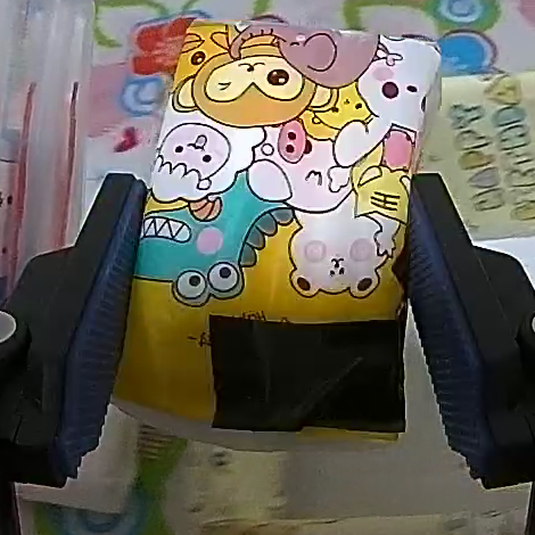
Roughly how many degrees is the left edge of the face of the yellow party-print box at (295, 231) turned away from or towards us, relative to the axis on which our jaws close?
5° away

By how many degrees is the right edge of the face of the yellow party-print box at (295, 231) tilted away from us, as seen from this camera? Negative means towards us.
-3

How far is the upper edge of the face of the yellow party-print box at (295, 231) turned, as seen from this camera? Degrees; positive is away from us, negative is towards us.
17

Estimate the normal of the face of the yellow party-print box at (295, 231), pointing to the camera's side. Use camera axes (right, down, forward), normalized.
[-0.08, -0.24, -0.97]

